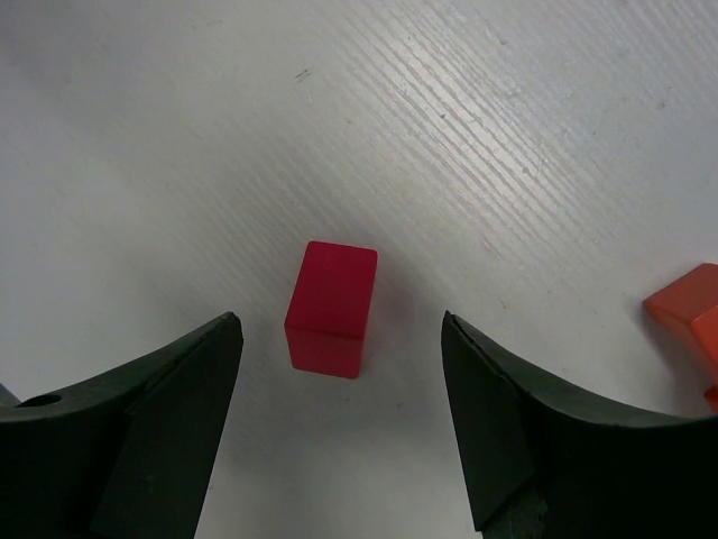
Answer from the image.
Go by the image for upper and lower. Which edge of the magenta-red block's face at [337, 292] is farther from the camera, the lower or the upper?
upper

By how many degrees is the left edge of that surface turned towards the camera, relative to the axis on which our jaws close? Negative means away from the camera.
2

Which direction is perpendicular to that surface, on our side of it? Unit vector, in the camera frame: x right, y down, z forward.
(0.03, -0.58, -0.82)

